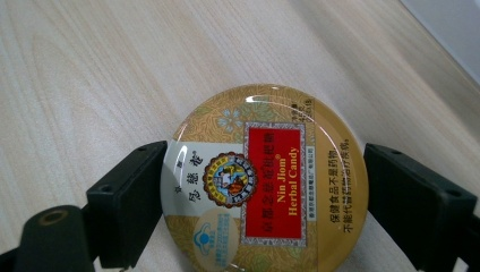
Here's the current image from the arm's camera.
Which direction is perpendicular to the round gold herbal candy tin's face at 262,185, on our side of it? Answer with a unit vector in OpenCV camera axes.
[0.00, -0.21, -0.98]
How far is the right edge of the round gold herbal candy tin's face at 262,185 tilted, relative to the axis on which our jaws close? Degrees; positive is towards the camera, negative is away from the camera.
0
